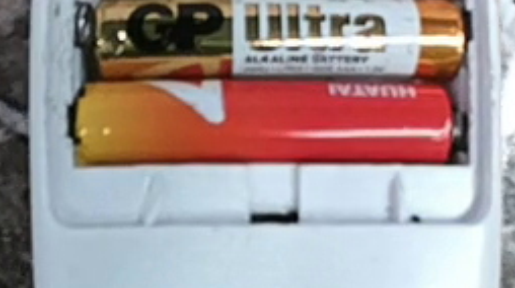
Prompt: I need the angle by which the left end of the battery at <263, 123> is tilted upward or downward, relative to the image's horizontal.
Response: Down by 1 deg.

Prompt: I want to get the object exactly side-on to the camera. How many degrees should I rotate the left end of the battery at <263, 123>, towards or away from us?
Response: Turn it away from us by 5 deg.

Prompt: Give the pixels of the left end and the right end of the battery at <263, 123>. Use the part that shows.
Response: <73, 129> and <453, 123>

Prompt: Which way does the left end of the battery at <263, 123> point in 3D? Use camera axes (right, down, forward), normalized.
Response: (-1.00, 0.02, -0.08)

